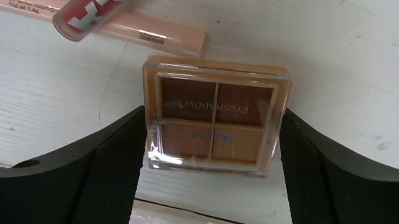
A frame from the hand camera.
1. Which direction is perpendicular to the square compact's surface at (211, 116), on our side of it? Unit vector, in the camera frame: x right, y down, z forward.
(-0.09, 0.62, -0.78)
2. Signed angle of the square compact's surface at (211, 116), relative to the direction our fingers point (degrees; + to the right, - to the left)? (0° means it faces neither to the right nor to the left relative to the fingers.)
-1
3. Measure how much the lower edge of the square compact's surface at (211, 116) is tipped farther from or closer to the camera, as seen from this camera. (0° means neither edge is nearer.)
Farther by 39 deg
